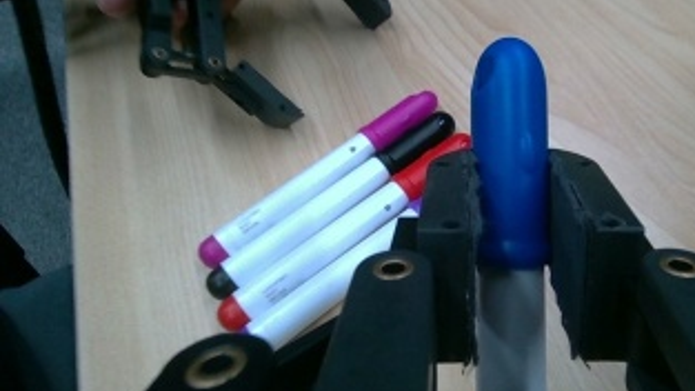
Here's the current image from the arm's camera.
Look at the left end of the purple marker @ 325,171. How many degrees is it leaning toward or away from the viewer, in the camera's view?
toward by 12°
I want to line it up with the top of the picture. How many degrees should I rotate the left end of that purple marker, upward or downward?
turn it up by 35°
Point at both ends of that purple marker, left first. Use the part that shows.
201,259 and 434,93
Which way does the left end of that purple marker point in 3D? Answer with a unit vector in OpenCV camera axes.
x=-0.78, y=0.60, z=-0.20
